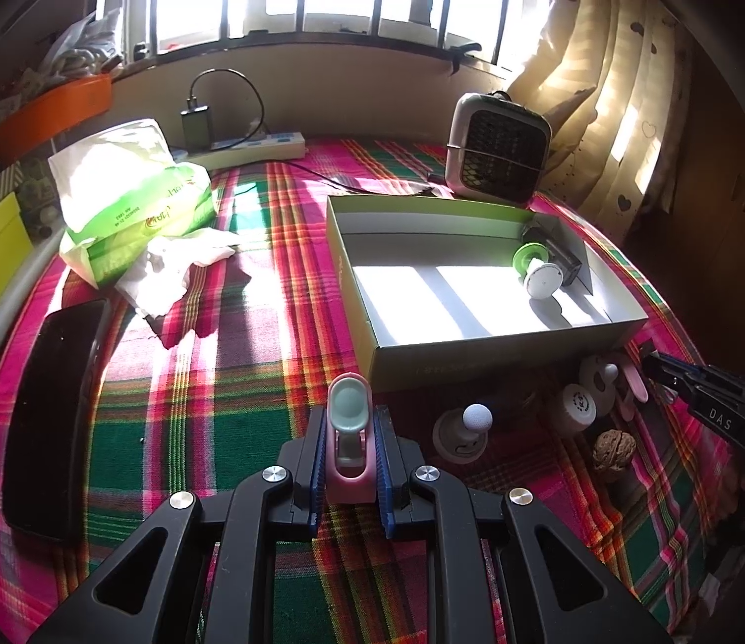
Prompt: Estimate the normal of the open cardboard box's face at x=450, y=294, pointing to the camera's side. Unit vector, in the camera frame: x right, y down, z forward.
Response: (0.13, -0.67, -0.73)

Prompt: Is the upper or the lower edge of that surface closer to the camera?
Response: lower

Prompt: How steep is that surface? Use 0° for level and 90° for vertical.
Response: 0°

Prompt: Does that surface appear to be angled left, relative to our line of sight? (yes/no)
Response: no

